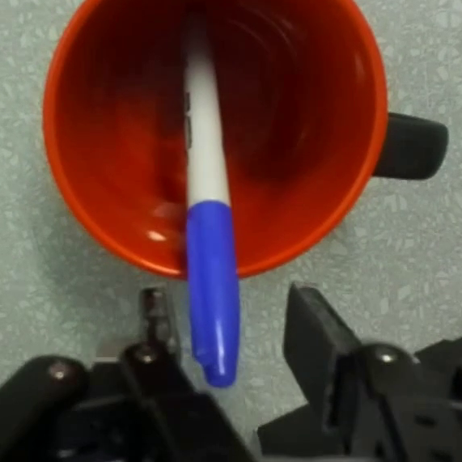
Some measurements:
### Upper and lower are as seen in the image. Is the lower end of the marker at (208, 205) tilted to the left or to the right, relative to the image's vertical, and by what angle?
To the right by 3°.

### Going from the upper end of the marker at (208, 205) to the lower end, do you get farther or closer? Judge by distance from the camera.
Closer.

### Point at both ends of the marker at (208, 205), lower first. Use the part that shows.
(218, 387) and (197, 15)

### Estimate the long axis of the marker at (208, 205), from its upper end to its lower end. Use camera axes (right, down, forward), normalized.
(0.07, 0.83, -0.55)

